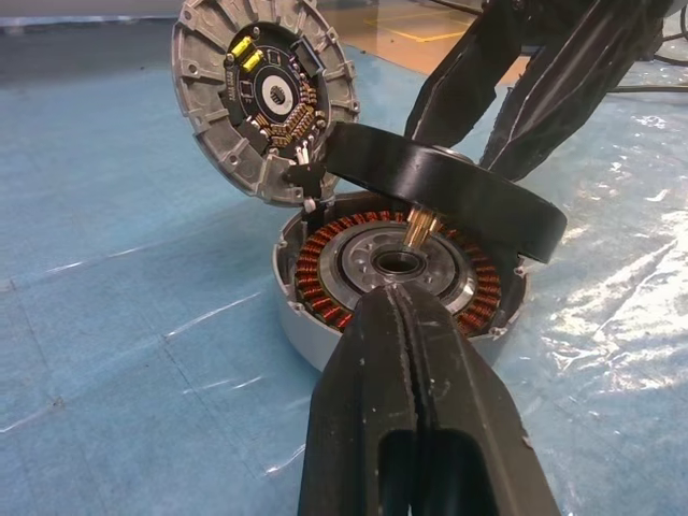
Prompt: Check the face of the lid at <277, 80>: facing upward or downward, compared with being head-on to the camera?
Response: upward

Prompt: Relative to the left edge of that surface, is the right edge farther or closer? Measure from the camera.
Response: farther

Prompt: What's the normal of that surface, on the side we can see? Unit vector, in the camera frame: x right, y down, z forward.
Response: [0.78, -0.07, -0.62]

